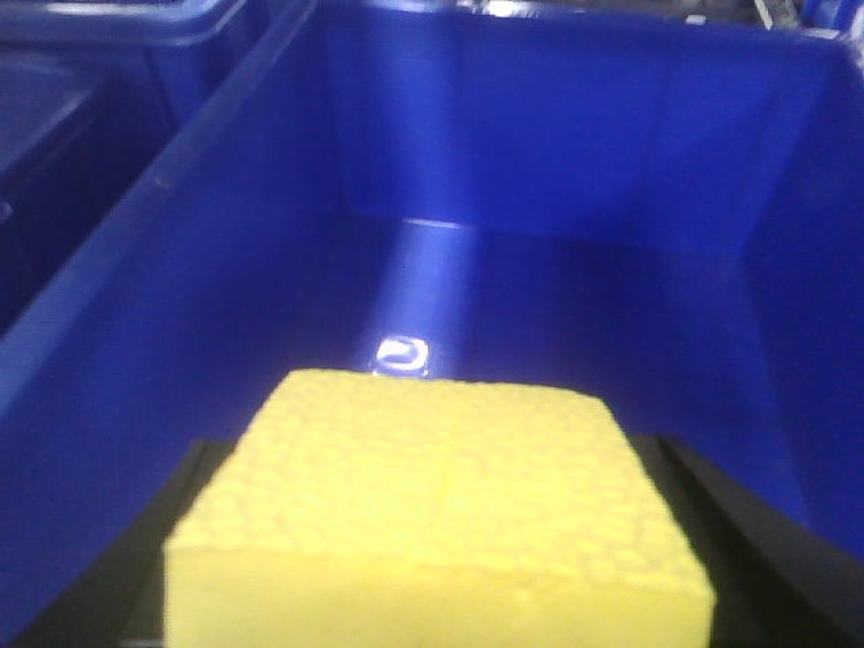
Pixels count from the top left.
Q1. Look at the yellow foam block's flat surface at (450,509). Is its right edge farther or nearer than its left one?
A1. Farther

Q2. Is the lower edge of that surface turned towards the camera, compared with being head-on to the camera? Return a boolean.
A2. True

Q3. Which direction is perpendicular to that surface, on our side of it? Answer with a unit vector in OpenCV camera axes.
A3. (0.08, -0.93, -0.37)

